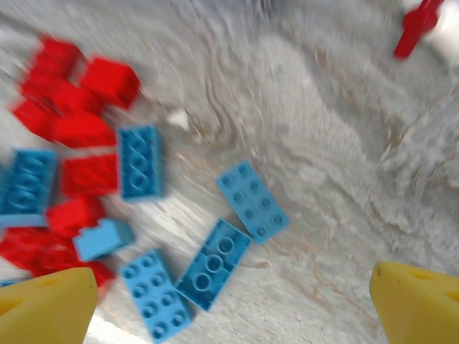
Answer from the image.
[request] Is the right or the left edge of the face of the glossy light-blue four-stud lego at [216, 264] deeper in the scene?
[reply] The left edge
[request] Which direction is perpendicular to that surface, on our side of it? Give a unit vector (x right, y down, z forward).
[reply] [-0.10, -0.26, -0.96]
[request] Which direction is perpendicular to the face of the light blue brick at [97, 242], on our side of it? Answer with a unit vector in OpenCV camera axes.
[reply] [-0.05, -0.23, -0.97]
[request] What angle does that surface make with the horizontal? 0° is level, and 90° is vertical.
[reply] 0°
